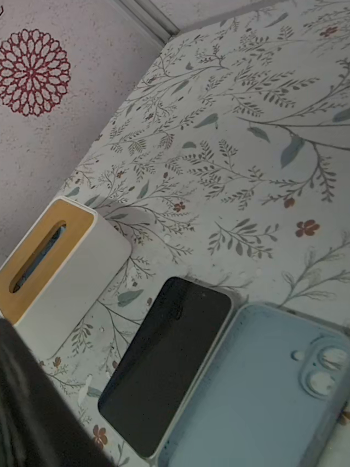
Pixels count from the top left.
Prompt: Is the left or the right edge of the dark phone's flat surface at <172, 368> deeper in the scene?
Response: the left edge

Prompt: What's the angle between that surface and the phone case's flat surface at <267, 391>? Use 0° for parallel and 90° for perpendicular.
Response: 3°

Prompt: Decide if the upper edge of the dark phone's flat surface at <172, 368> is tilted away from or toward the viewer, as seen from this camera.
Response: away from the viewer

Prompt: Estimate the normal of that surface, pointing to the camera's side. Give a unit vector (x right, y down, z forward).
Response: x=-0.57, y=-0.53, z=-0.63

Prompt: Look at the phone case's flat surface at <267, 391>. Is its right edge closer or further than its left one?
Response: closer

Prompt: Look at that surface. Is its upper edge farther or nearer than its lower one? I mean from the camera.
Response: farther

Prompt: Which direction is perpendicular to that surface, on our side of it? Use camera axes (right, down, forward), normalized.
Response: x=-0.57, y=-0.56, z=-0.60

